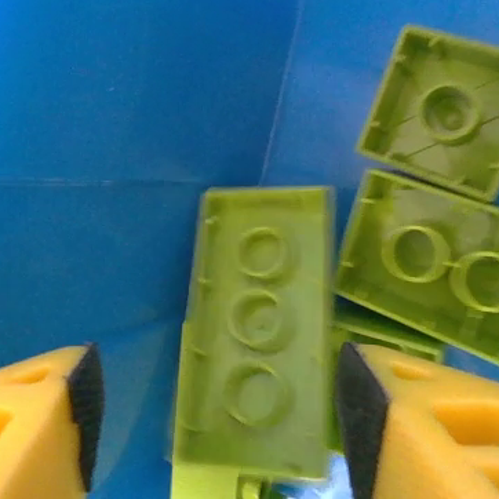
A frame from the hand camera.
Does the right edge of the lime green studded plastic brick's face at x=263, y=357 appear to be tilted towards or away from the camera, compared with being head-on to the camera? Towards
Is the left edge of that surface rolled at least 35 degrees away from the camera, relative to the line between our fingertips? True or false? False
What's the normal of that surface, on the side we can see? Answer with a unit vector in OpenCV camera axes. [-0.34, -0.05, -0.94]
